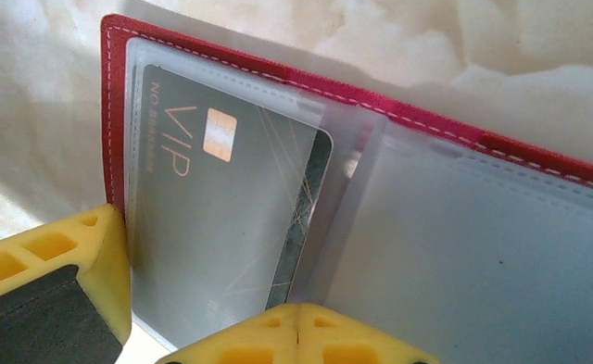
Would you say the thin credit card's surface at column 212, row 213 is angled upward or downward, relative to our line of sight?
downward
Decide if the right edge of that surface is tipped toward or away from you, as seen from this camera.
toward me
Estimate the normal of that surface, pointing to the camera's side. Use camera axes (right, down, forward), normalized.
[-0.41, 0.28, -0.87]
